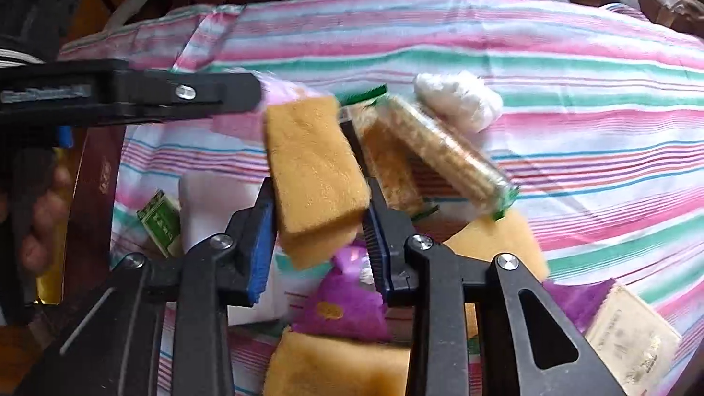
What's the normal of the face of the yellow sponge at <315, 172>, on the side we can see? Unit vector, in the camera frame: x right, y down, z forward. (0.08, -0.40, -0.91)
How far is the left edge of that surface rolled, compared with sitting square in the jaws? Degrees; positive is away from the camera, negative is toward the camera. 1
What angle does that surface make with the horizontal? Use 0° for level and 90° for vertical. 13 degrees.
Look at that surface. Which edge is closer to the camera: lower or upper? Lower.
